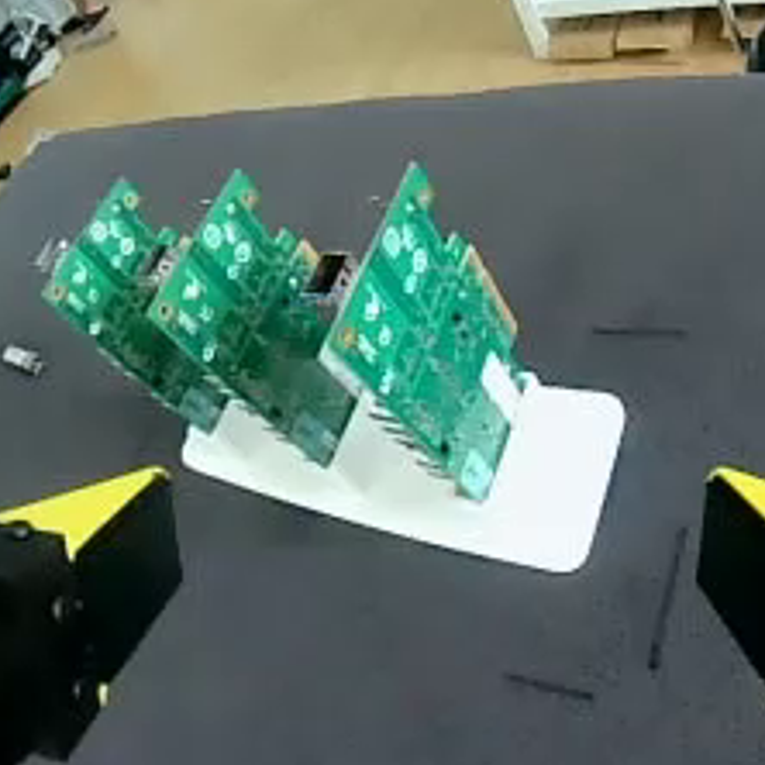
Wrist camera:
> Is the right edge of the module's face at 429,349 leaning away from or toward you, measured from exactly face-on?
Away from me.
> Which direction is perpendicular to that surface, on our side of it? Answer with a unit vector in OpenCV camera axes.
x=0.81, y=0.14, z=-0.57
